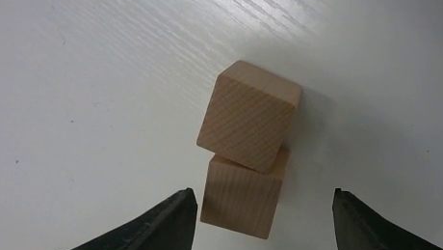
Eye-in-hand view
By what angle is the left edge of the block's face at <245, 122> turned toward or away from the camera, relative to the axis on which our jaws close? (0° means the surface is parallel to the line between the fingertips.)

away by 7 deg

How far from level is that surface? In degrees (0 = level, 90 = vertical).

2 deg

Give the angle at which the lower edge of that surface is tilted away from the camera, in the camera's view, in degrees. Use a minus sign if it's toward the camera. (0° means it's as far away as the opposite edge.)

19

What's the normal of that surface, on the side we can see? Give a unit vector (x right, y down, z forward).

[-0.26, 0.32, -0.91]

